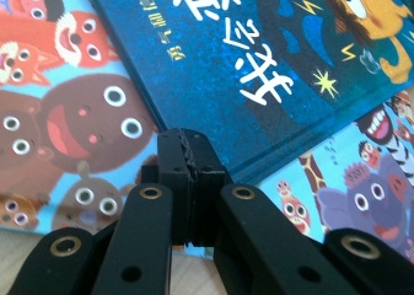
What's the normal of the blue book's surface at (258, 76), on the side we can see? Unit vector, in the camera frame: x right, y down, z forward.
(0.44, -0.28, -0.85)
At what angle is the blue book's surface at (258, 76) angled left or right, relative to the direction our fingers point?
18° right.
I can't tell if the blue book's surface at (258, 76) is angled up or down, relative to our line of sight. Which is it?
Up.
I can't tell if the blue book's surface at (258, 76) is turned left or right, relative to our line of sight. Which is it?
Right.
